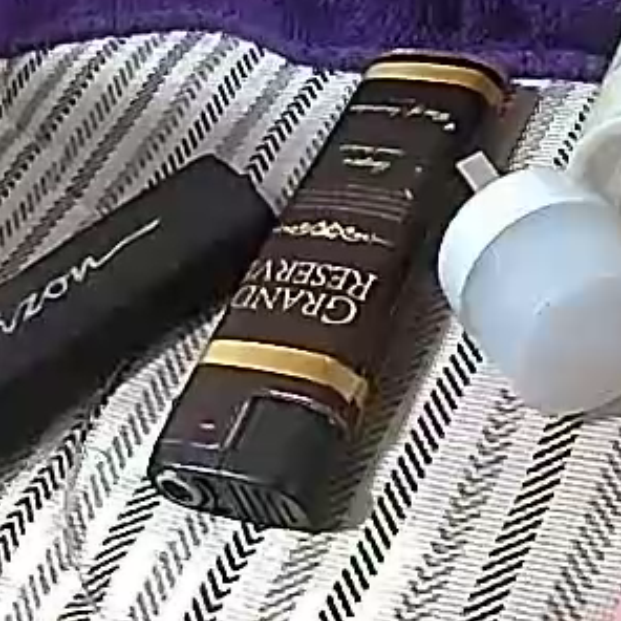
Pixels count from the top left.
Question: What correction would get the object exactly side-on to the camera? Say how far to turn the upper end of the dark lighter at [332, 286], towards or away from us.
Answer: turn it towards us by 37°

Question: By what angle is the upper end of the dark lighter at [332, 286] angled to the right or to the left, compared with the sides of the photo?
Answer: to the right by 25°

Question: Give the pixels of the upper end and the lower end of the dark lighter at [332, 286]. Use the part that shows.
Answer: [450, 48] and [226, 528]

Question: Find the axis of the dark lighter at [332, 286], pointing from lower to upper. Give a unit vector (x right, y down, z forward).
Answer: [0.36, -0.75, 0.56]

